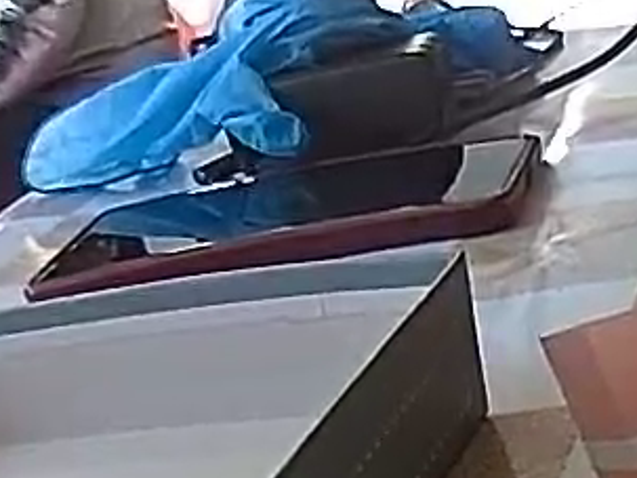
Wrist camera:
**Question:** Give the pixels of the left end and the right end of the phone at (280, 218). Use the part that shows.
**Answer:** (23, 273) and (542, 183)

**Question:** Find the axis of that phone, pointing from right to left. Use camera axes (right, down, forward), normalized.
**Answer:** (-0.94, 0.11, 0.34)

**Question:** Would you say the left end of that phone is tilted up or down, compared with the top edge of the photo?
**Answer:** down

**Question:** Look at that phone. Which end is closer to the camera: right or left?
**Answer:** right

